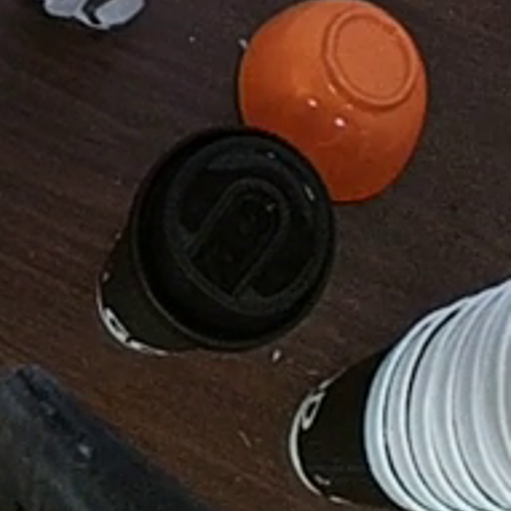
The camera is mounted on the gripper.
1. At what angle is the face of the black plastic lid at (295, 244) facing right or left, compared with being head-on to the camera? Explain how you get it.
Normal (right, down, forward): (0.40, -0.25, -0.88)
Result: 27 deg right.
